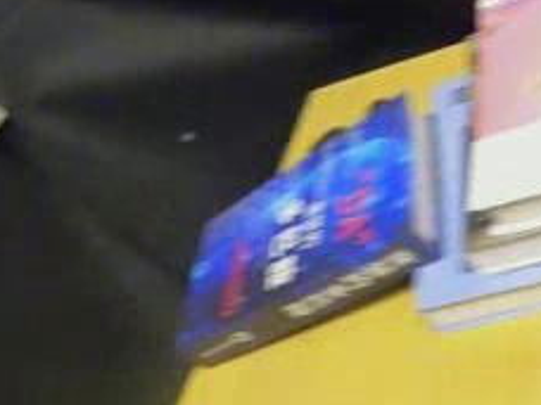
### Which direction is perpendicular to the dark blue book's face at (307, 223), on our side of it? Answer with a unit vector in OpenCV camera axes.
(-0.73, -0.54, -0.42)

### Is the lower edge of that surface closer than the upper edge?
Yes

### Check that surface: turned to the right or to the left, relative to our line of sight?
Left

